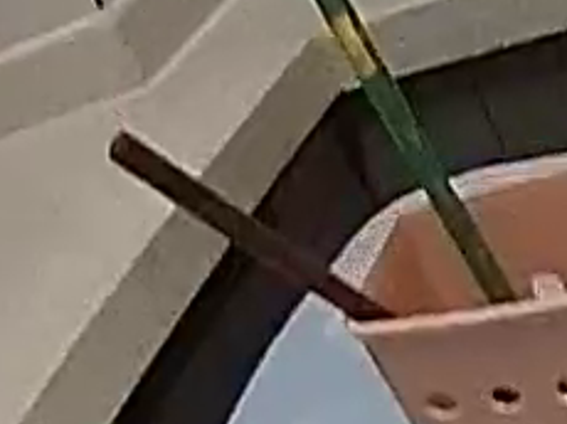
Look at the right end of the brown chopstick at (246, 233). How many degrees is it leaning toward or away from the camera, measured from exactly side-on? 21° away
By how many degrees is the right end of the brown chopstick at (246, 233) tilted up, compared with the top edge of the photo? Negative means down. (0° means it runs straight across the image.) -34
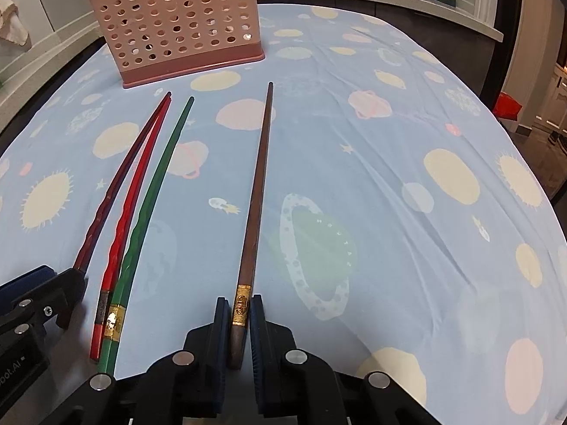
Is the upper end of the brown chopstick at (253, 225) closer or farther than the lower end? farther
